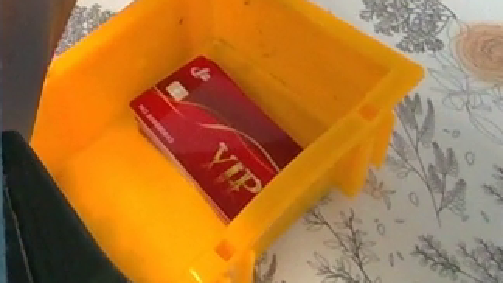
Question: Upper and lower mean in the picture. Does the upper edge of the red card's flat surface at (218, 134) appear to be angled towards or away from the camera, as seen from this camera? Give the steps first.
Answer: Normal (right, down, forward): (0.07, -0.48, -0.88)
Result: away from the camera

